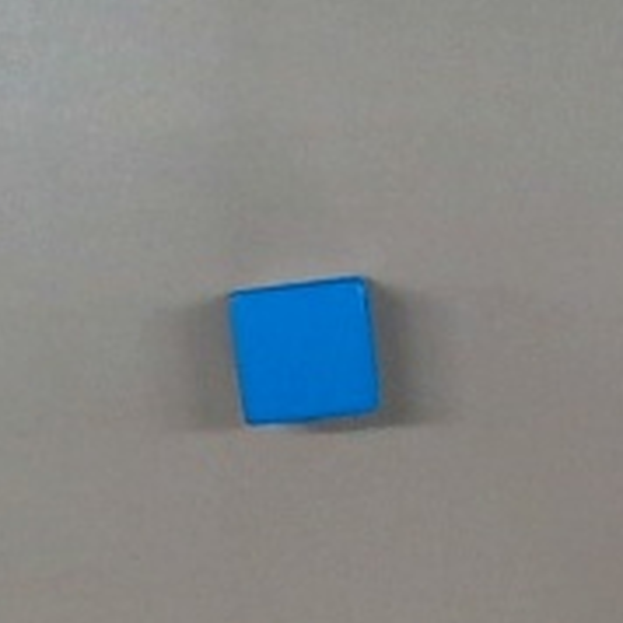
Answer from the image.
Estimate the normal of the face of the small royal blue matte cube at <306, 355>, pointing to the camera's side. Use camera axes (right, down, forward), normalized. x=-0.02, y=0.00, z=-1.00
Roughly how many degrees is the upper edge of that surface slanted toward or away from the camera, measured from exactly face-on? 2 deg toward
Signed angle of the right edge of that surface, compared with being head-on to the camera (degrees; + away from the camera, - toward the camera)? -1
